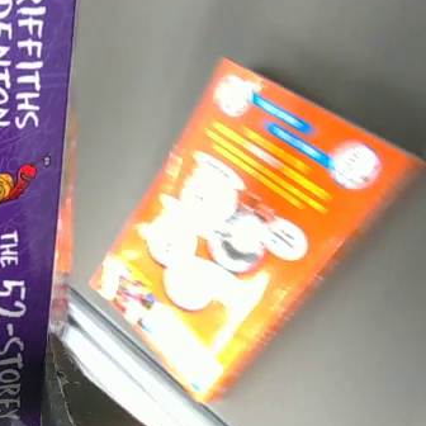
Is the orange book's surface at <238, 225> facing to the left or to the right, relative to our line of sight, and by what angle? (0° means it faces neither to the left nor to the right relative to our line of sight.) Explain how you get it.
Normal (right, down, forward): [-0.55, -0.05, -0.83]
Result: left by 31°
